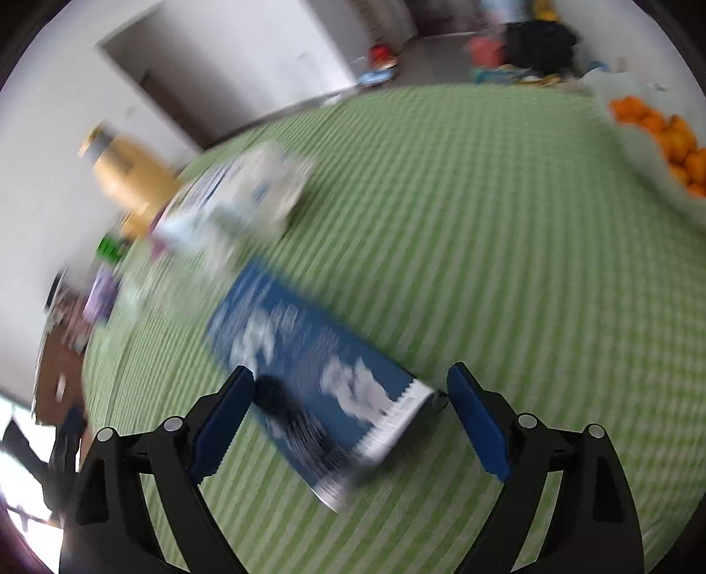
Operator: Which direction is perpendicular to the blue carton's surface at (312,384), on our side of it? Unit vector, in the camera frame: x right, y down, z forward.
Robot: [-0.44, -0.39, -0.81]
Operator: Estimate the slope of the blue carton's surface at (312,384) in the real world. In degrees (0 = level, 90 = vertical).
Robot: 3 degrees
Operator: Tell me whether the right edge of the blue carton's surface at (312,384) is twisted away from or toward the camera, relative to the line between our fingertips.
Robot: toward
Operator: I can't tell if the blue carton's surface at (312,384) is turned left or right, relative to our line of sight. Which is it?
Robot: left
